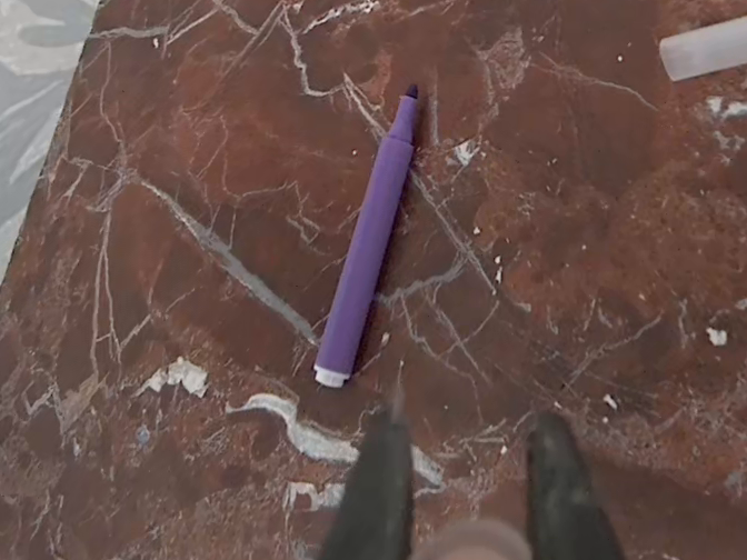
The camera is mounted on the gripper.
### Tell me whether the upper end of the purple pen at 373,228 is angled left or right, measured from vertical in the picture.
Right.

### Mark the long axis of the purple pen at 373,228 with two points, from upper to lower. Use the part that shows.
414,85 and 328,386

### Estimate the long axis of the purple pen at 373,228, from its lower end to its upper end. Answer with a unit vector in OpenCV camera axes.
x=0.28, y=-0.96, z=-0.04

